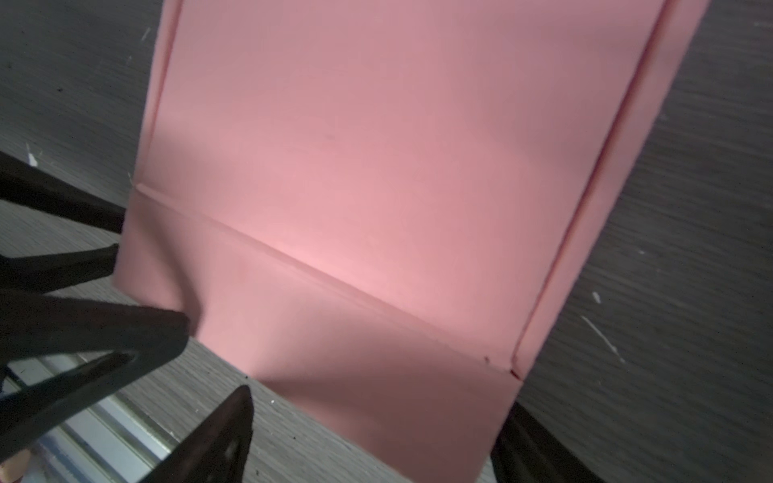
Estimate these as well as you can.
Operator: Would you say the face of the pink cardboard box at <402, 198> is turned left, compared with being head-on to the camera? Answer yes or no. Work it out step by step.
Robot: Normal (right, down, forward): (-0.22, 0.05, -0.97)
Result: yes
